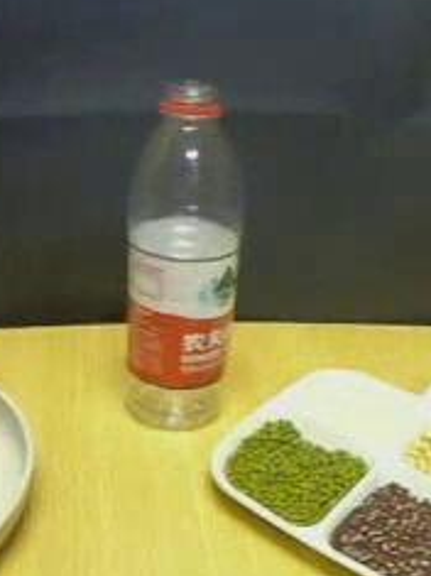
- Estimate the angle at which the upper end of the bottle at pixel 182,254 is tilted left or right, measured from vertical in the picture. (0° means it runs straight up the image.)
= Right by 3 deg
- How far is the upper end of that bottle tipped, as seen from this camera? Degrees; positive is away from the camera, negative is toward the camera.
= -14
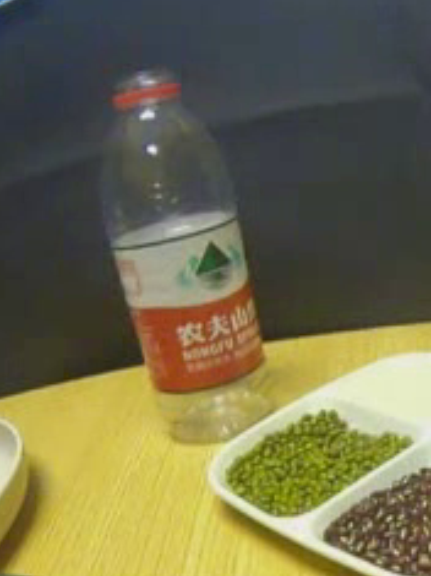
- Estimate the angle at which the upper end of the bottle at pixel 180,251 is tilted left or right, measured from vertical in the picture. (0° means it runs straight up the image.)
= Left by 12 deg
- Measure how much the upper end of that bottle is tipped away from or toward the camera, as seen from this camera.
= Toward by 4 deg
